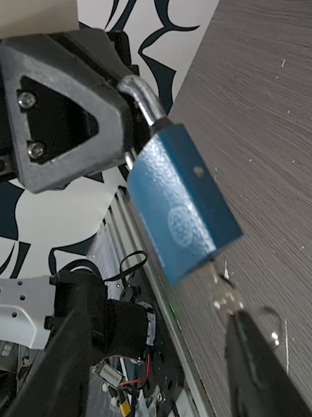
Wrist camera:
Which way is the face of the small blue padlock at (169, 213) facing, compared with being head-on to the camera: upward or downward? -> Down.
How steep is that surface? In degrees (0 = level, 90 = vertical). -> 30°.
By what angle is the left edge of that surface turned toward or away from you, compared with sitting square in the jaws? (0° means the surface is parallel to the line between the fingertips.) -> 49° away.
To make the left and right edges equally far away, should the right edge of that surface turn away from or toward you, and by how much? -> Turn it 49° away from me.
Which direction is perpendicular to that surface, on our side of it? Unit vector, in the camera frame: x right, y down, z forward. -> [-0.76, 0.24, -0.61]
